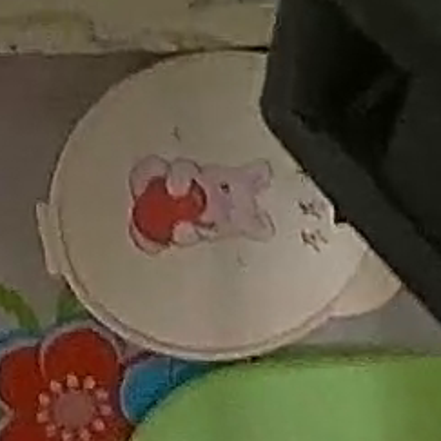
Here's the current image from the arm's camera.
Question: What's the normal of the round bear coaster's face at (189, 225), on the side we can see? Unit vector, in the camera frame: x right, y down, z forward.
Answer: x=0.11, y=0.02, z=-0.99

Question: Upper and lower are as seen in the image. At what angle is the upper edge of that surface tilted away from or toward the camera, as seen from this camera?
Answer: 1° toward the camera

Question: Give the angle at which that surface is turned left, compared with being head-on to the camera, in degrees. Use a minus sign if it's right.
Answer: -5

